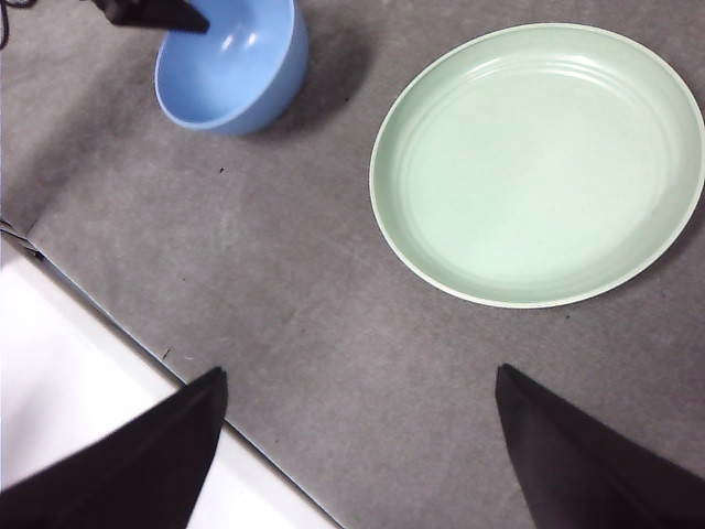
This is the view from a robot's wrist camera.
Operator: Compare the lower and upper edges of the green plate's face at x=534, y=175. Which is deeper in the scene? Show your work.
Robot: Normal (right, down, forward): [-0.33, -0.31, -0.89]
Result: Upper.
